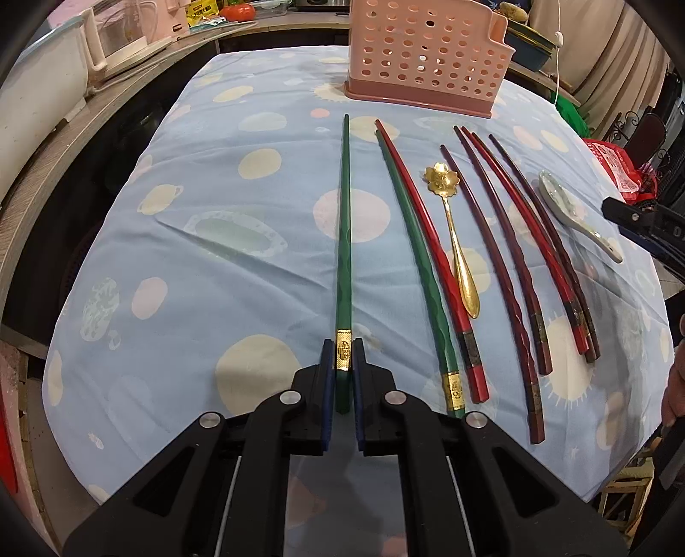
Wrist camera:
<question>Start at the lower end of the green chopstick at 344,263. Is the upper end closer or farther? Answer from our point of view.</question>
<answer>farther</answer>
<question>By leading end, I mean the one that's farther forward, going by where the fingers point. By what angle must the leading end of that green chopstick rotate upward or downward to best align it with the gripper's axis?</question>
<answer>turn it down by 47 degrees</answer>
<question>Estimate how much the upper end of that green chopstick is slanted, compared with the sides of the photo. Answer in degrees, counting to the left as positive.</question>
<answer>-1</answer>
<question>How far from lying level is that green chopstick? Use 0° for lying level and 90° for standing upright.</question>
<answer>1 degree</answer>
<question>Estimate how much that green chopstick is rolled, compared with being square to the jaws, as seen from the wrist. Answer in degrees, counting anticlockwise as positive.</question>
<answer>-1</answer>
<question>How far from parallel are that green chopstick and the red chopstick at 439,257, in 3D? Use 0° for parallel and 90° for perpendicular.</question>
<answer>11 degrees</answer>
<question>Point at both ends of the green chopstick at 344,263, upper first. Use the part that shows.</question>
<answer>346,114 and 342,413</answer>
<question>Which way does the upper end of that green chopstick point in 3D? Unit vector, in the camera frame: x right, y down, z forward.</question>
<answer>[0.02, -0.89, 0.46]</answer>
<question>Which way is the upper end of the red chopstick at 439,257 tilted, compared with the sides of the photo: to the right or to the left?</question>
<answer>left</answer>
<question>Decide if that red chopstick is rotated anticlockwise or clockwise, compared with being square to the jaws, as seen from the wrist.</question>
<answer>anticlockwise</answer>
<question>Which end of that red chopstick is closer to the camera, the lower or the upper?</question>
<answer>lower</answer>
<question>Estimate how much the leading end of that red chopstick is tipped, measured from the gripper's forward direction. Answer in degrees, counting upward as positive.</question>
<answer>49</answer>
